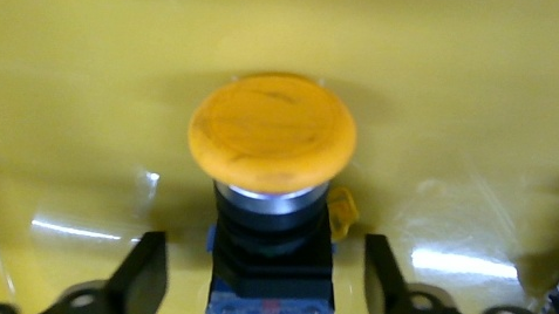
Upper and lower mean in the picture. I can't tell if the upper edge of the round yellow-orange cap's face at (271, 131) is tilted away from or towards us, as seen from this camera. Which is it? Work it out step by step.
Normal (right, down, forward): [0.04, -0.64, -0.77]
Result: Away from us
